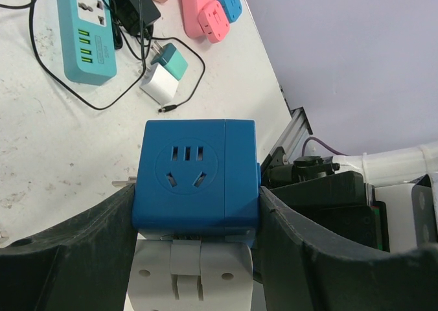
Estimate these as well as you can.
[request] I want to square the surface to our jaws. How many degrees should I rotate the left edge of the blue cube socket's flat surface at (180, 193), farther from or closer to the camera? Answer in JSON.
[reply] {"turn": "closer", "degrees": 3}
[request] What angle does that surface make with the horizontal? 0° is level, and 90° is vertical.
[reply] 54 deg
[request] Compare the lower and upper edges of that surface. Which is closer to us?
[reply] The lower edge
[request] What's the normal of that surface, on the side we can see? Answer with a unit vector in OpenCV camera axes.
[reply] (-0.02, -0.50, -0.87)
